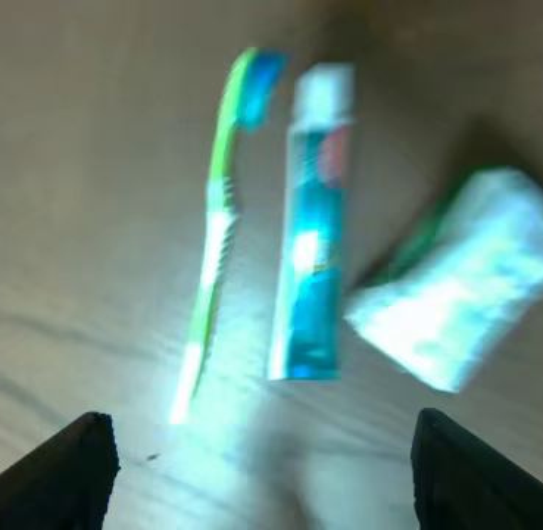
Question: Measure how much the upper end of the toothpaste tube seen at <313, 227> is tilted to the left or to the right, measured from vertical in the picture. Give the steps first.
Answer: Ends: upper <326, 63>; lower <300, 382>
Result: Right by 5°.

